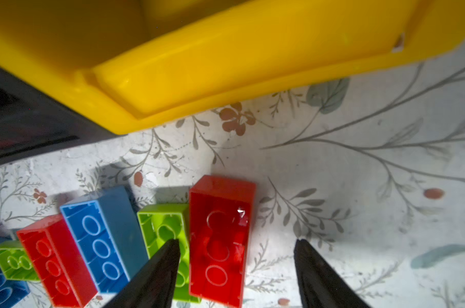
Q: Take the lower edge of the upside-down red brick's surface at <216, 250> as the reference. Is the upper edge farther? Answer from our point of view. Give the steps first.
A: Normal (right, down, forward): (-0.22, 0.26, -0.94)
Result: No
